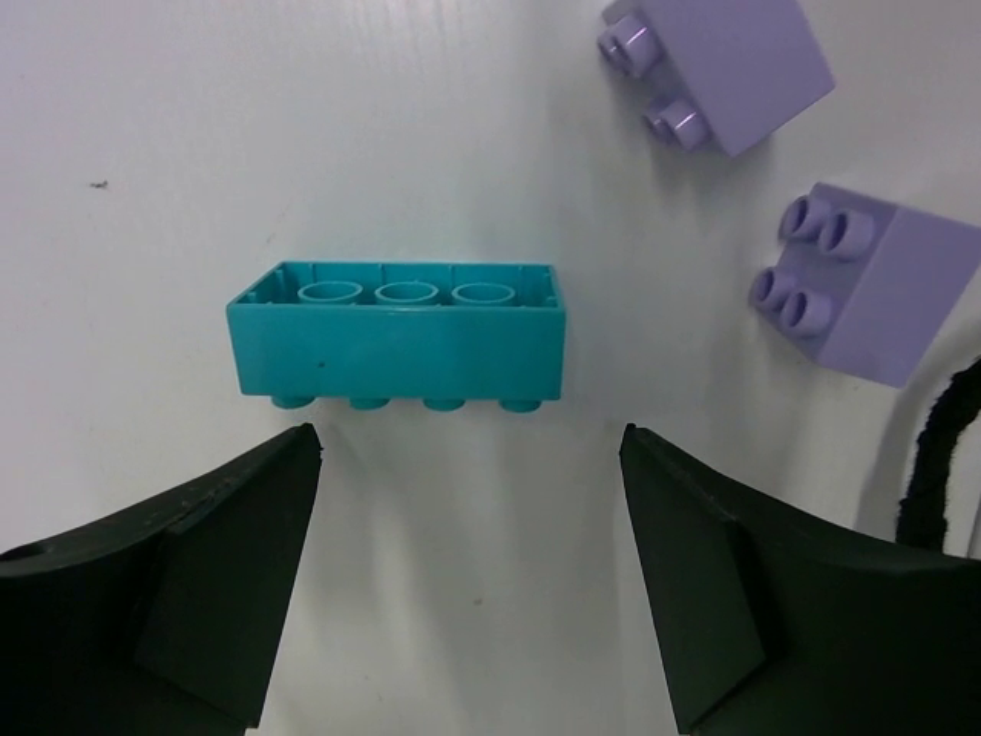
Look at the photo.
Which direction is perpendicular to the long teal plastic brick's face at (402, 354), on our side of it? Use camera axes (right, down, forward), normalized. [-0.01, 0.43, -0.90]
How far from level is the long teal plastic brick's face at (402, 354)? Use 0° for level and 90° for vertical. 1 degree
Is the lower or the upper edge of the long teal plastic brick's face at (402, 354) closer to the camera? The upper edge
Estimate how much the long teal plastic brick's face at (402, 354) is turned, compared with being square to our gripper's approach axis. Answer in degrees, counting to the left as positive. 0
